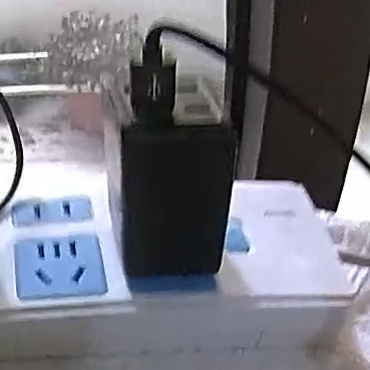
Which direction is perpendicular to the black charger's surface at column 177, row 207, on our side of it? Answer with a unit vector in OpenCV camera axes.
x=0.16, y=0.60, z=-0.78
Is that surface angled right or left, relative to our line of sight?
right
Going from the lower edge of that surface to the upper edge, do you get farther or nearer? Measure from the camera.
nearer
